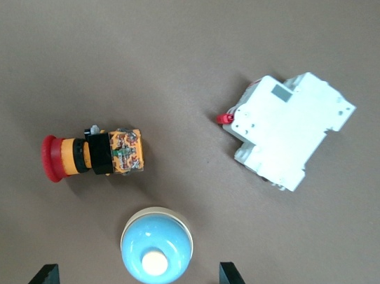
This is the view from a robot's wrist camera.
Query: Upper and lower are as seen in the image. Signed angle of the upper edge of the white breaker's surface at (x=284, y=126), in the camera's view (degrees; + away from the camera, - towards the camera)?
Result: -1
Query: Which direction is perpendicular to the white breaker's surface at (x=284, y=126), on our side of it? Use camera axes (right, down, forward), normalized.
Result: (0.07, 0.06, -1.00)
